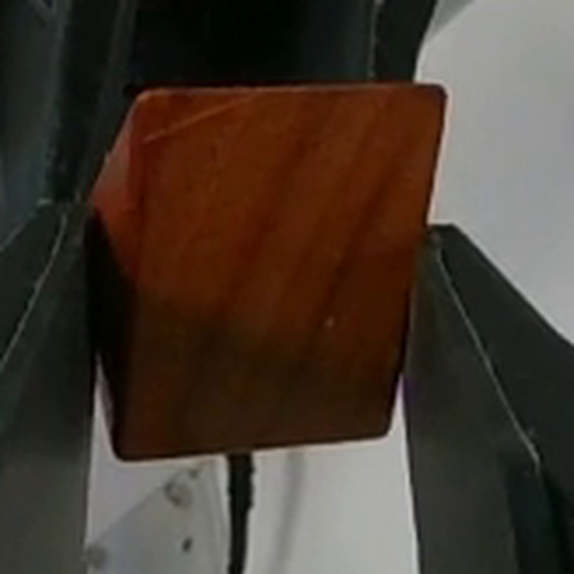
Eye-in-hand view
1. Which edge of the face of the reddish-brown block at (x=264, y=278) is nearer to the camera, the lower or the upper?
Upper
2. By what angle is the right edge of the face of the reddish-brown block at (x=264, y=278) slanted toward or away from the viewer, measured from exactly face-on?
Away by 12 deg
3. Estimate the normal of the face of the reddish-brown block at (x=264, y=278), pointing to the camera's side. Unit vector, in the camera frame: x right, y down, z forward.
(0.20, 0.48, -0.85)
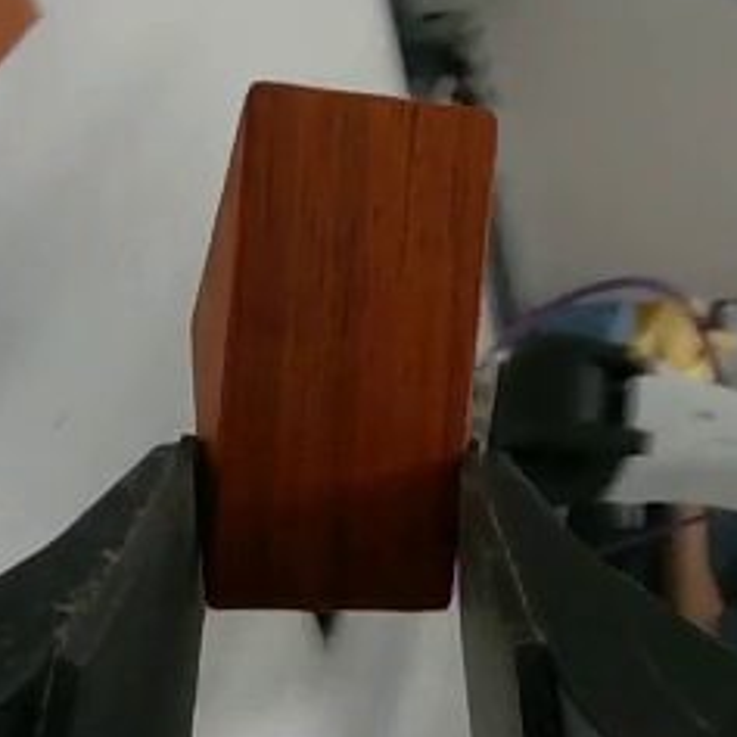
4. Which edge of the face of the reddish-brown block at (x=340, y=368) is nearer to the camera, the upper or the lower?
Upper
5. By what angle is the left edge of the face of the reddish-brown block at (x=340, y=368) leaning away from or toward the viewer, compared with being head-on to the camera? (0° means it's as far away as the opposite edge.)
Toward by 6 deg
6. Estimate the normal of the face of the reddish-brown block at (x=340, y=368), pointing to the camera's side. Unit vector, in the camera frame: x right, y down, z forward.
(0.12, 0.15, -0.98)
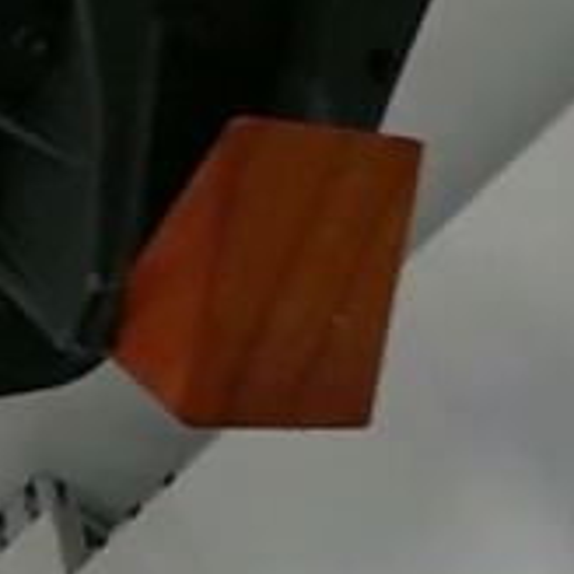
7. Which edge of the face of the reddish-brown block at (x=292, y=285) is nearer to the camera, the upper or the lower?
Upper
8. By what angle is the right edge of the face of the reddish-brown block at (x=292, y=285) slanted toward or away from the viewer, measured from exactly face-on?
Away by 18 deg
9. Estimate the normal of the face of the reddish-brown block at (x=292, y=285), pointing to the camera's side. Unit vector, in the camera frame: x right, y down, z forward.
(0.30, 0.23, -0.92)
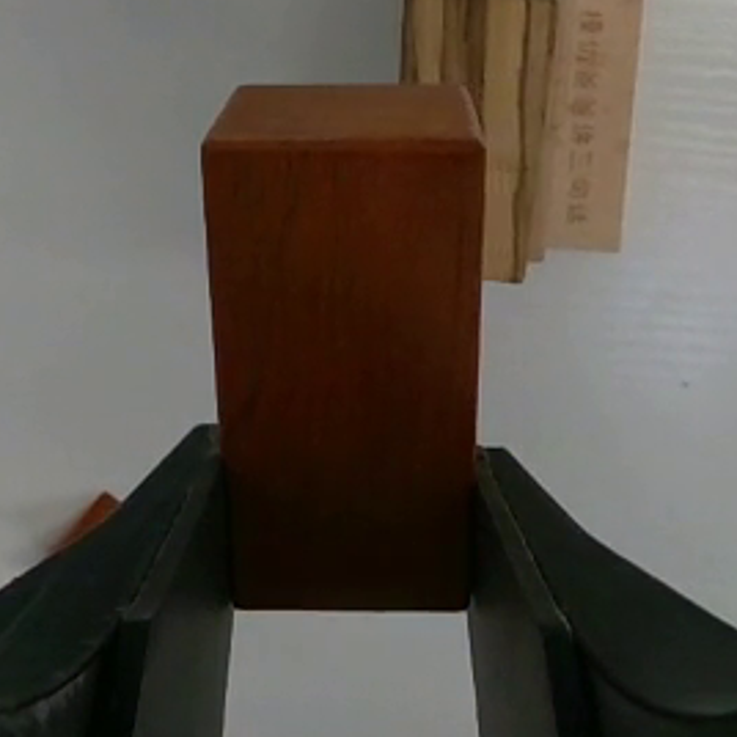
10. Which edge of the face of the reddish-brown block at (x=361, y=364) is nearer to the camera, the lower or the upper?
Upper
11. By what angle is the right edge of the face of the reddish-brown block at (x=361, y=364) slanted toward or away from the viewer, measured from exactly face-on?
0 deg
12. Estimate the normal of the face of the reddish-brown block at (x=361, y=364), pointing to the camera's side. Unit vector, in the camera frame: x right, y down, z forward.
(0.01, 0.44, -0.90)
